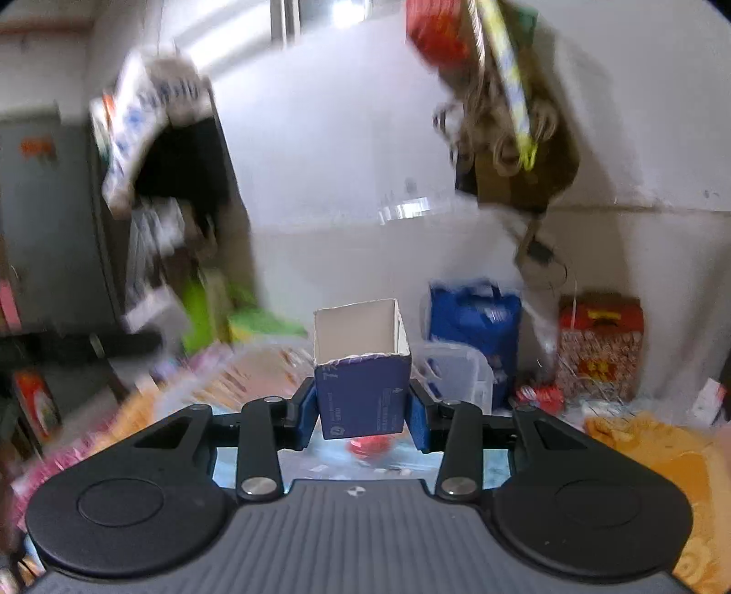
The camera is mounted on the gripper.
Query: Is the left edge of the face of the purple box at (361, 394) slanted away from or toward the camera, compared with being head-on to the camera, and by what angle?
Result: 2° away
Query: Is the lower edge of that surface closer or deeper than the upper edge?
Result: deeper
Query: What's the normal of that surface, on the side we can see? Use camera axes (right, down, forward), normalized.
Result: (-0.01, 0.31, -0.95)
